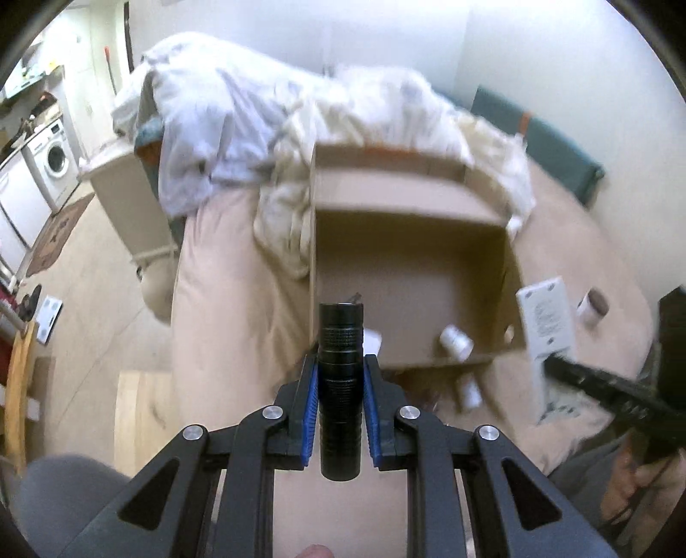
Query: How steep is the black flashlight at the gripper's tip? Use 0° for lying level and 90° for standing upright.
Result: 34°.
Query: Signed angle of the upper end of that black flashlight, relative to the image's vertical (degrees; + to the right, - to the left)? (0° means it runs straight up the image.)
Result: 1
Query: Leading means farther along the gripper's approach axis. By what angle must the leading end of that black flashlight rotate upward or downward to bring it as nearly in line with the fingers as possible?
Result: Turn it down by 74°.
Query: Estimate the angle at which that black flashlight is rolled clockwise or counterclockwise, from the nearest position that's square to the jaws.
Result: CW by 1°.
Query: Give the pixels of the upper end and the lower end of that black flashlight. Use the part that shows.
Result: <343, 299> and <339, 481>
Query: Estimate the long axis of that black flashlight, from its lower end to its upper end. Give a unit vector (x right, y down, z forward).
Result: (0.02, -1.00, 0.06)
